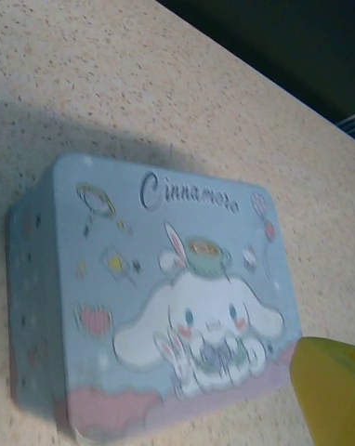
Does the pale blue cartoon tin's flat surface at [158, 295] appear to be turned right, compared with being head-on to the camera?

yes

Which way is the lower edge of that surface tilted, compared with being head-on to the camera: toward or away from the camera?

toward

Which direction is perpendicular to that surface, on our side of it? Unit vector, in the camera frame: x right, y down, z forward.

(0.67, -0.26, -0.69)

